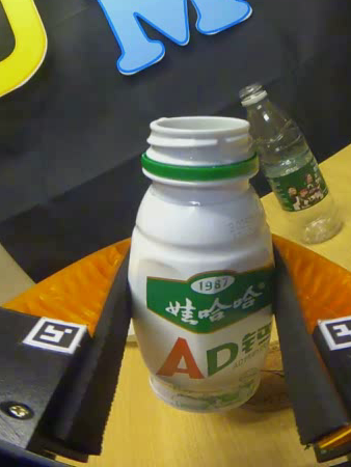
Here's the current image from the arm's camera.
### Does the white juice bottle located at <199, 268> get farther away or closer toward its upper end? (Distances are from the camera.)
Closer.

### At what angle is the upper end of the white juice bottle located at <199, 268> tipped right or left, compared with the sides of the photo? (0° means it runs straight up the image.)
1° left.

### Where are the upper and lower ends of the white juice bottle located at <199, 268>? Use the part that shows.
<197, 116> and <202, 412>

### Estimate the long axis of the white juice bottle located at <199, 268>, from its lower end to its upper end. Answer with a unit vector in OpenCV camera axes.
x=-0.01, y=-0.96, z=-0.30

